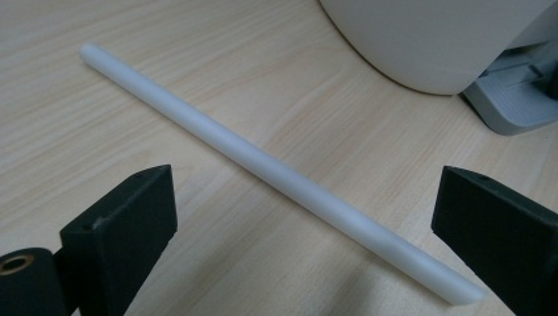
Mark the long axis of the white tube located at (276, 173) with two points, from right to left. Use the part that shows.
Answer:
(479, 302) and (80, 48)
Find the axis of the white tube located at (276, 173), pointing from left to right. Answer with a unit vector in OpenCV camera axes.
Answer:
(0.83, 0.51, -0.24)
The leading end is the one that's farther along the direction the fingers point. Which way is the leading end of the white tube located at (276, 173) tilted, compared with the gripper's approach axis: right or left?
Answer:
Left.
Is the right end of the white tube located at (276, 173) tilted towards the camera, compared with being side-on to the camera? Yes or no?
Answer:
Yes.
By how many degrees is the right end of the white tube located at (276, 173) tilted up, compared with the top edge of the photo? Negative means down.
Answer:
-33
